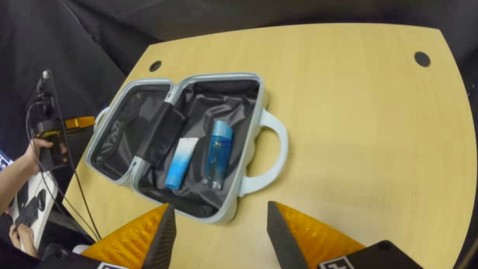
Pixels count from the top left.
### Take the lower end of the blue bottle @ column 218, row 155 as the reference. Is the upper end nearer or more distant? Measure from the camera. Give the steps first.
Ends: upper column 224, row 121; lower column 211, row 189
Axis, lower to upper (right, down, forward): [0.12, -0.93, 0.35]
Result: more distant

